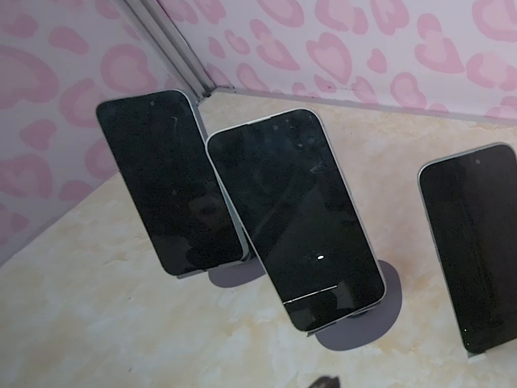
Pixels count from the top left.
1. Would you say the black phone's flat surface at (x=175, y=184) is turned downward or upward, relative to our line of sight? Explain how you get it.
Normal (right, down, forward): x=-0.41, y=0.22, z=-0.88
Result: Down
